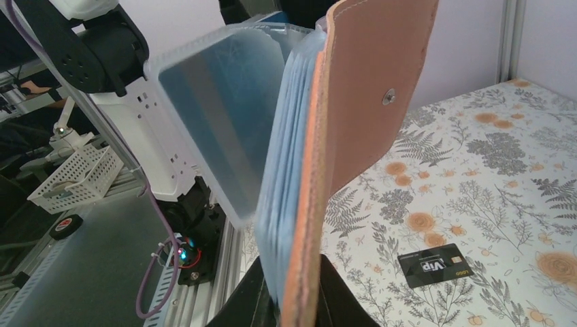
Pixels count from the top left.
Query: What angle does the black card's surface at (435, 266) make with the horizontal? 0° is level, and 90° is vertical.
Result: 0°
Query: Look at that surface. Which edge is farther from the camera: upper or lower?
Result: Upper
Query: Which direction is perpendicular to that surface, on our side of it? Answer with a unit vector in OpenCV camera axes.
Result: x=-0.31, y=-0.78, z=-0.55
